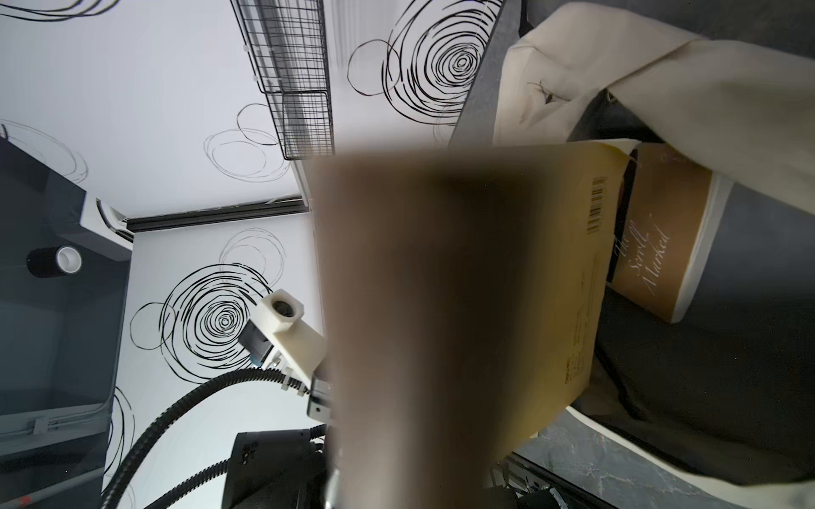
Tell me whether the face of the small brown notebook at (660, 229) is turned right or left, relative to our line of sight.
left
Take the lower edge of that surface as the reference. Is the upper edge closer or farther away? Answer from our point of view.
closer
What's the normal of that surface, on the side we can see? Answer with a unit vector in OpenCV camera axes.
x=-0.92, y=0.18, z=-0.36
